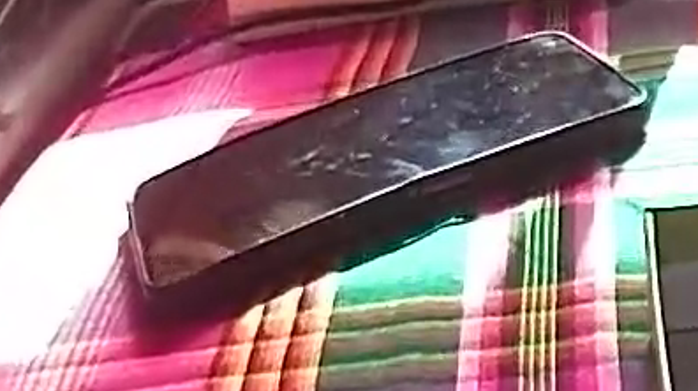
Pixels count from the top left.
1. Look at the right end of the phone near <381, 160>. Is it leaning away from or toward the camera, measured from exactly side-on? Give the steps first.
Ends: right <640, 74>; left <131, 266>
Axis, left to right (right, down, forward): [0.94, -0.33, 0.13]
Result: Away.
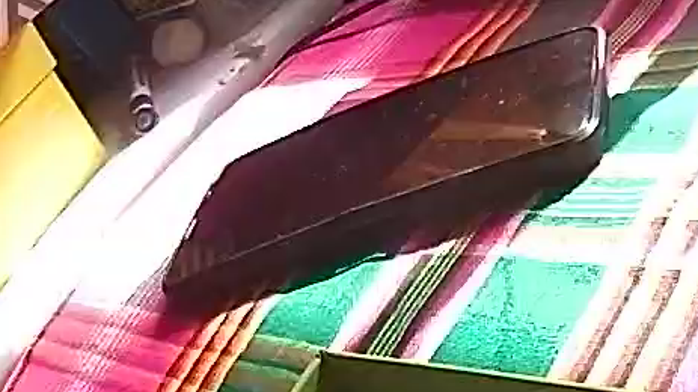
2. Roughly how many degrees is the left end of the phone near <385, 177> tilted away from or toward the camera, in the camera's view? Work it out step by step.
Ends: left <155, 277>; right <623, 93>
Axis, right to left (right, down, forward): [-0.85, 0.32, 0.42]
Result: Away by 24 degrees.
